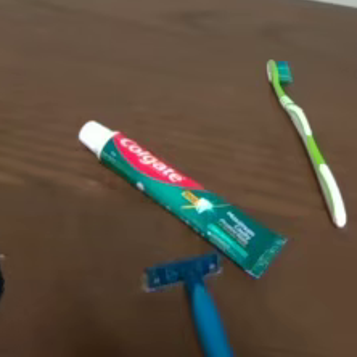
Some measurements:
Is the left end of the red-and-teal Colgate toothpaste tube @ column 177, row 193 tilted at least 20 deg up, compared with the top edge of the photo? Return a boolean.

true

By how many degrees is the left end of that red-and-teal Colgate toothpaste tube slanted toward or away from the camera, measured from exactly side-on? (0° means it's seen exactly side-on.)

away by 20 deg

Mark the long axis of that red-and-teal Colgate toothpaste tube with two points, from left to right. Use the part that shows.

column 83, row 128 and column 274, row 260

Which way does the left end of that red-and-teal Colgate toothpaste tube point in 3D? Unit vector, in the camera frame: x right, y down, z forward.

(-0.78, -0.52, 0.34)

